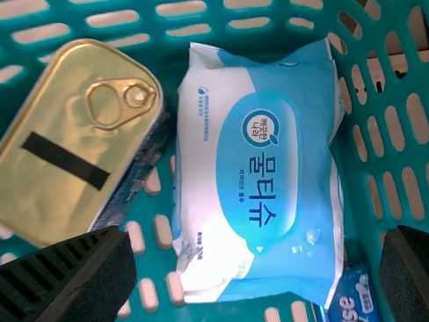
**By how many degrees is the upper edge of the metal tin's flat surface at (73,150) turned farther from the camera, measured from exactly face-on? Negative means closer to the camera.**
8

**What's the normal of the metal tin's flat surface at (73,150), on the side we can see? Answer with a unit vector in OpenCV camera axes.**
[0.04, -0.12, -0.99]

